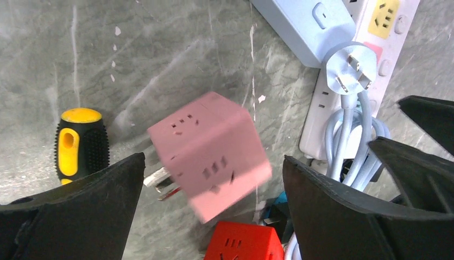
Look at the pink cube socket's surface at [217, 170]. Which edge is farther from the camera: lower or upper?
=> Lower
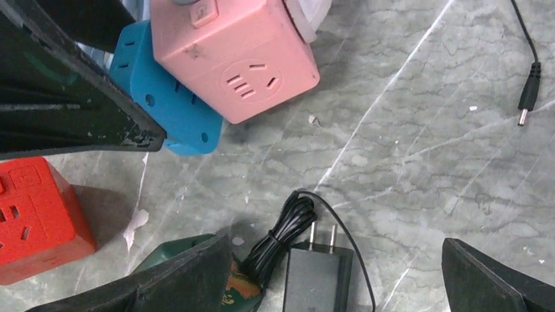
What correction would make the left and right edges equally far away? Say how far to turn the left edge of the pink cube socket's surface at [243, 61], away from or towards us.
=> Turn it 5 degrees away from us
